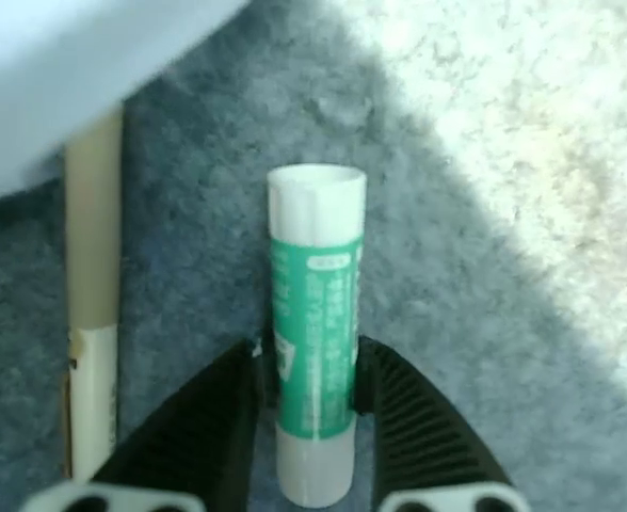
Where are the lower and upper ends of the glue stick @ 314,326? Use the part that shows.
314,507 and 314,164
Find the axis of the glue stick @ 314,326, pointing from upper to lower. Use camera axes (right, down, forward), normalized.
x=0.00, y=0.92, z=0.39
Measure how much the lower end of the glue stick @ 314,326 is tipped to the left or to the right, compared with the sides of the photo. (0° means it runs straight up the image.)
0°
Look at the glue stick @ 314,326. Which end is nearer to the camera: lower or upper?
The upper end
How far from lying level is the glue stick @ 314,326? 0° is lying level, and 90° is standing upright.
2°
